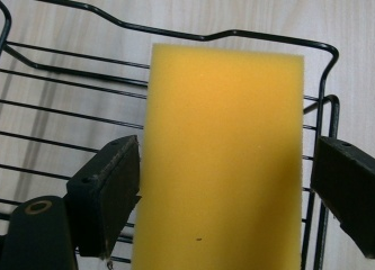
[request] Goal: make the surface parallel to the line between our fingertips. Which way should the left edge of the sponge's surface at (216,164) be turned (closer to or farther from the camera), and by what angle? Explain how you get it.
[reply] Normal (right, down, forward): (-0.06, -0.11, -0.99)
Line between the fingertips: (1.00, 0.00, -0.07)
Result: turn it farther from the camera by 1°
